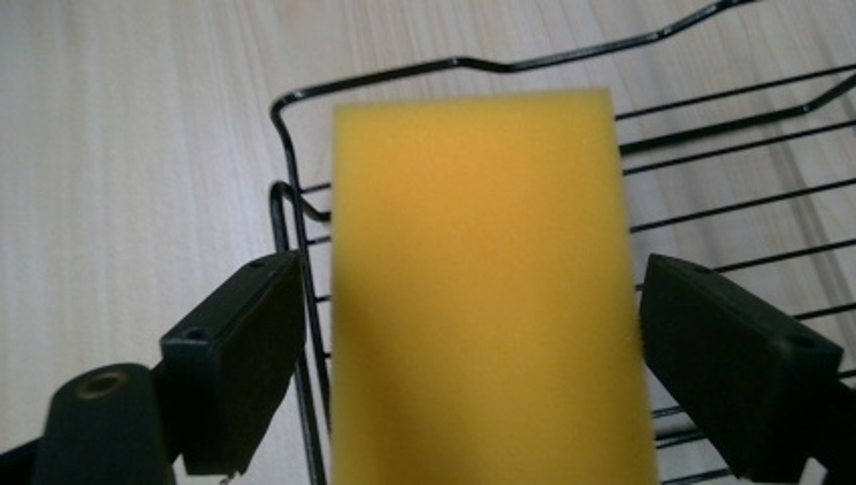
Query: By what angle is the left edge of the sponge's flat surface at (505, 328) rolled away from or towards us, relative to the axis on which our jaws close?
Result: away by 4 deg
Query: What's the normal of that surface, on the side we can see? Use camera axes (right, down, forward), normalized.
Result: [-0.06, -0.10, -0.99]
